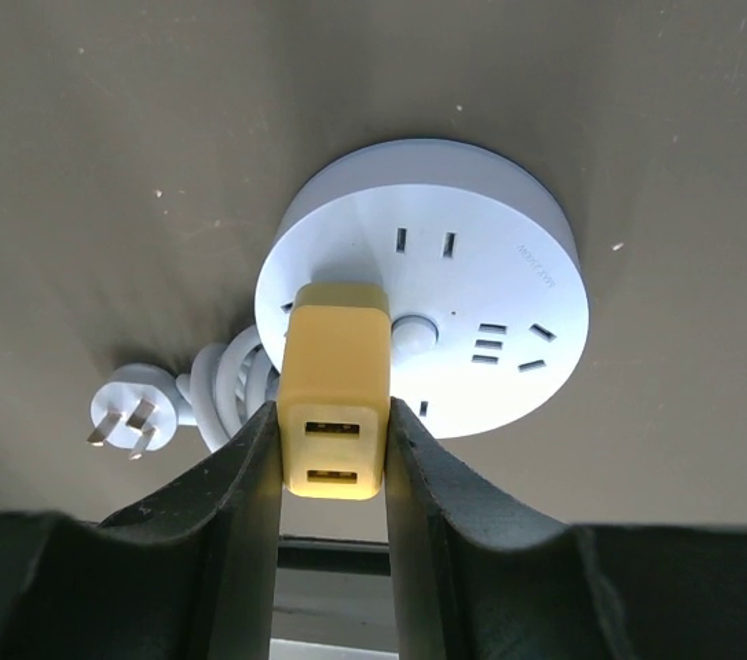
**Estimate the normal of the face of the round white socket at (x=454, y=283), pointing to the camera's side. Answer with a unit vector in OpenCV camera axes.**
[-0.09, 0.64, -0.77]

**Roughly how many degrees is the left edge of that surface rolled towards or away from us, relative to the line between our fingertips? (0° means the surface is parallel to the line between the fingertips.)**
7° away.

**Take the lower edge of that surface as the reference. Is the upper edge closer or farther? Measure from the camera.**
Closer.

